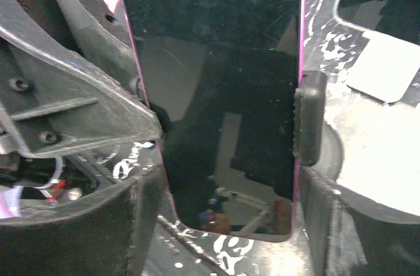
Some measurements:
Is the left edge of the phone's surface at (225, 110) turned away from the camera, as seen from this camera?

yes

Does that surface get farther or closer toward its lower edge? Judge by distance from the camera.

farther

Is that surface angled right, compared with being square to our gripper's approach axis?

no

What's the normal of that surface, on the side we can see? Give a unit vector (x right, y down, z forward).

(-0.35, 0.43, -0.83)

